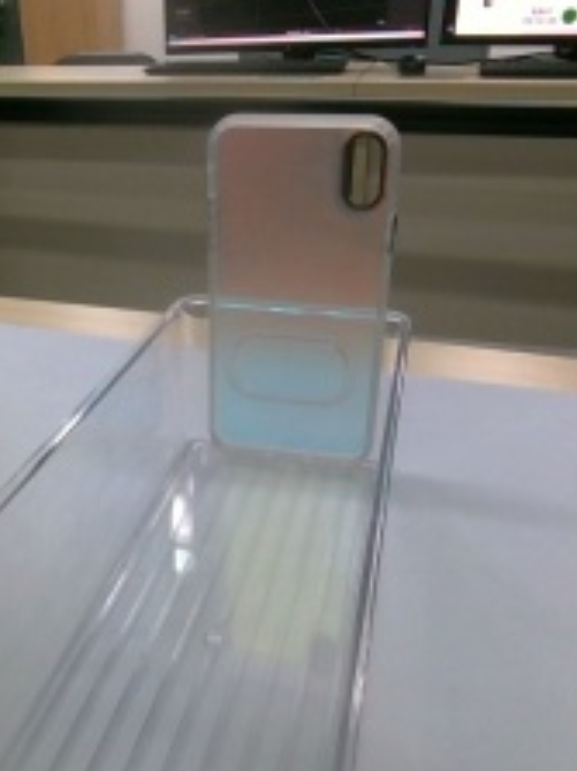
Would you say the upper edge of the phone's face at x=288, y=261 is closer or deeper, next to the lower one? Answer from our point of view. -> closer
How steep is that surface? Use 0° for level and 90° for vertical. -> 88 deg
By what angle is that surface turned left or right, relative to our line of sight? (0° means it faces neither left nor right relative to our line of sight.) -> 7 deg left
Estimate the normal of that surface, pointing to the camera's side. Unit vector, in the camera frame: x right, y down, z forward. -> x=-0.11, y=0.43, z=-0.90
